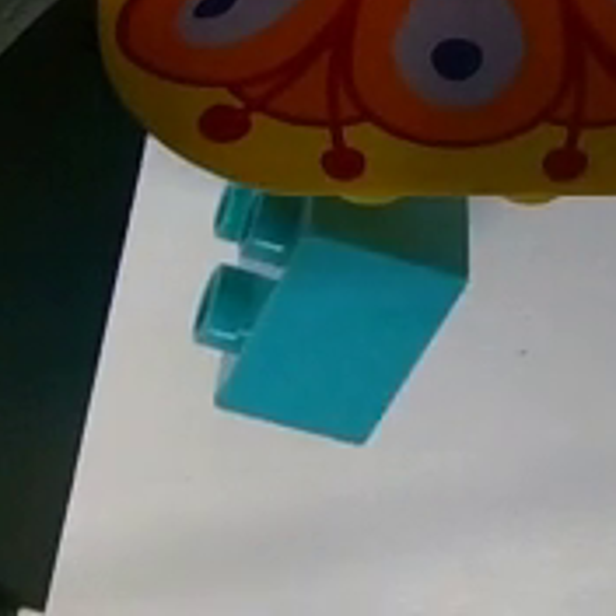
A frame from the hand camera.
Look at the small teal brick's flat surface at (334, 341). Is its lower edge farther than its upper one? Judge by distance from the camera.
yes
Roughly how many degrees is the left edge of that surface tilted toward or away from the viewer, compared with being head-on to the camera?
away by 5 degrees
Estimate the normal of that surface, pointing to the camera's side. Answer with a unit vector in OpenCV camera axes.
(-0.07, 0.74, -0.67)
